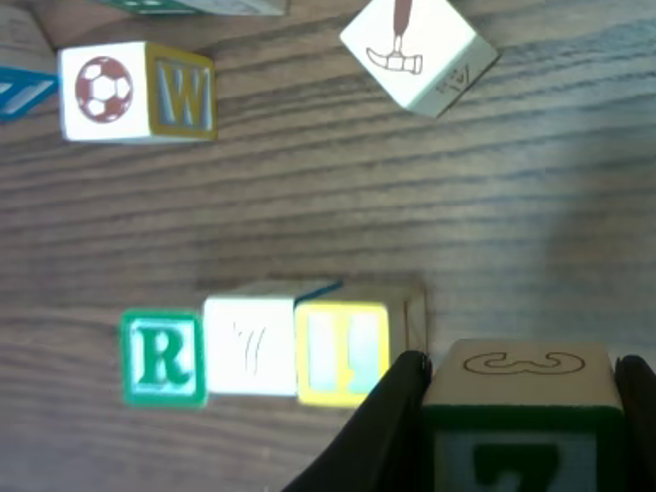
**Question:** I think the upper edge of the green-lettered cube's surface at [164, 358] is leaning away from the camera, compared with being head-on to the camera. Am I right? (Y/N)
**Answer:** N

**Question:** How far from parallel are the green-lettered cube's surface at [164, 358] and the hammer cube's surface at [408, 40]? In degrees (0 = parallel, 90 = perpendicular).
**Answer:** 1°

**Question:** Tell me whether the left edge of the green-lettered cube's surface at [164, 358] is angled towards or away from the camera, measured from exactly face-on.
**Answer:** away from the camera

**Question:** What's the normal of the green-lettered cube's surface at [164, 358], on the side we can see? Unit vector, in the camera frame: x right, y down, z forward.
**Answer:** [-0.49, 0.12, -0.86]

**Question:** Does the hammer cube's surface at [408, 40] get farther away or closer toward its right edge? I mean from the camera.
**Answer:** closer

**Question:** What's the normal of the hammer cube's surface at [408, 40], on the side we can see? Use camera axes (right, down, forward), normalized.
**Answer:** [-0.49, 0.13, -0.86]

